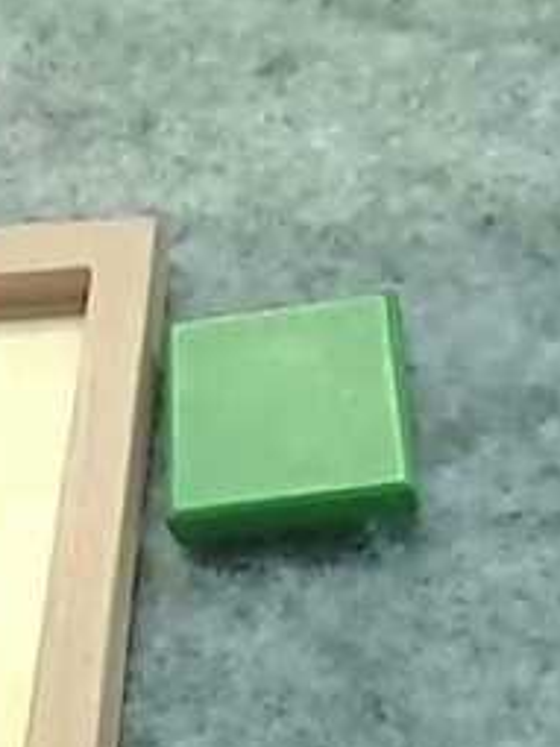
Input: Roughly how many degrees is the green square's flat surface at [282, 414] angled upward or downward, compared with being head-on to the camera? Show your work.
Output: Normal (right, down, forward): x=-0.18, y=-0.57, z=-0.80
Result: up by 33°
